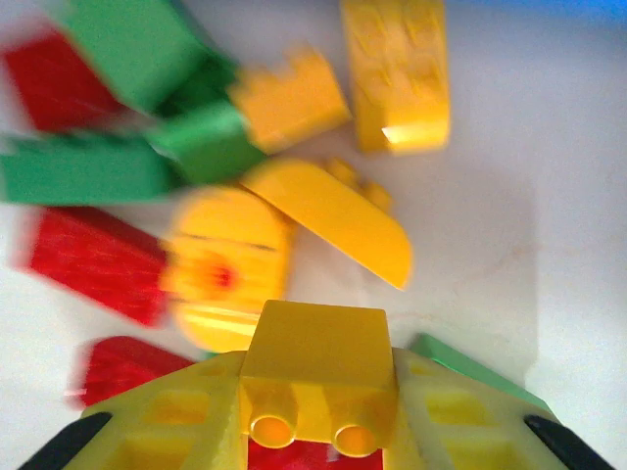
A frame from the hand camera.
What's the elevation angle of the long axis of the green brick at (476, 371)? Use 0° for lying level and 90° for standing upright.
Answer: 7°
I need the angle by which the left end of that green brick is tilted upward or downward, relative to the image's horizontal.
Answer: up by 27°
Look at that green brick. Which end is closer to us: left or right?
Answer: left
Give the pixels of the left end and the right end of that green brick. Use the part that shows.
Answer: (413, 339) and (550, 408)
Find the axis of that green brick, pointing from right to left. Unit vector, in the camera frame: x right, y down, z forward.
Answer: (-0.87, -0.47, -0.18)
